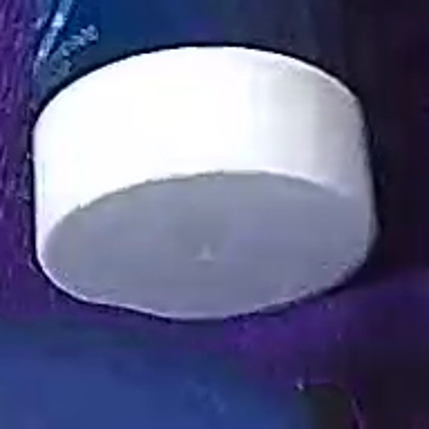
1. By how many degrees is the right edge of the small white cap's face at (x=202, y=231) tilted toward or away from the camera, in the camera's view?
Away by 5 degrees
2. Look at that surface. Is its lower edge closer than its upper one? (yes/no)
No
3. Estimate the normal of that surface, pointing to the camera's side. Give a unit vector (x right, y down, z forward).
(0.05, 0.86, -0.50)
